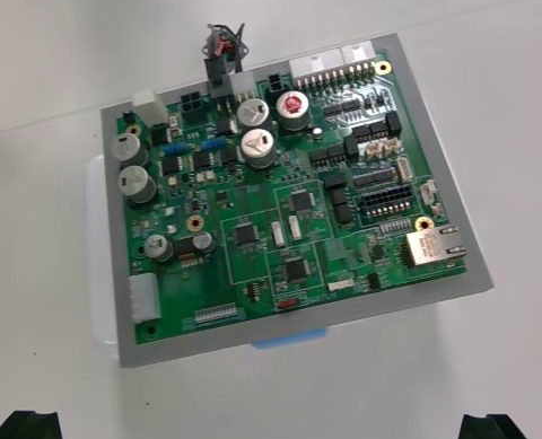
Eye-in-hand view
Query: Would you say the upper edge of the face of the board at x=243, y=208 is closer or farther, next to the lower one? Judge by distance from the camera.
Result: Farther
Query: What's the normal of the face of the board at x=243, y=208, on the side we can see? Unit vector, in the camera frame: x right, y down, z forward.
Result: [-0.14, -0.30, -0.94]
